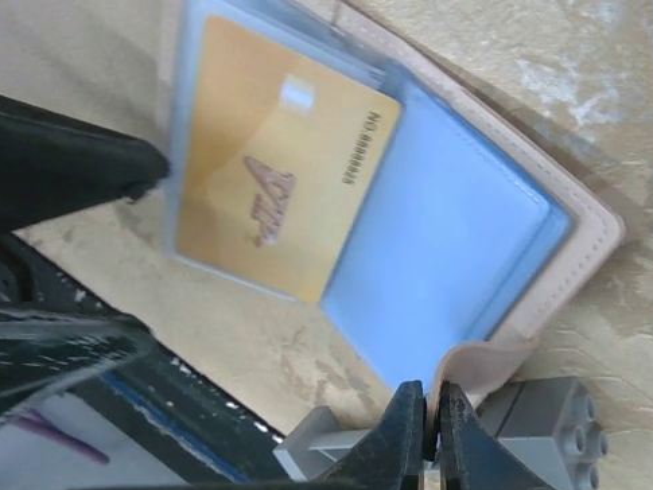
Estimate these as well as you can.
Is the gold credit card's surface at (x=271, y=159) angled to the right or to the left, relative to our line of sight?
Left
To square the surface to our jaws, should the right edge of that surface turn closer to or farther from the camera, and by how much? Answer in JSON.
{"turn": "farther", "degrees": 6}
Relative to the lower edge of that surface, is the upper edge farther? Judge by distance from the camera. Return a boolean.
False
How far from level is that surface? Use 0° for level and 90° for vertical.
20 deg
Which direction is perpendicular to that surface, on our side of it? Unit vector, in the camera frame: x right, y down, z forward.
[-0.27, 0.50, -0.82]
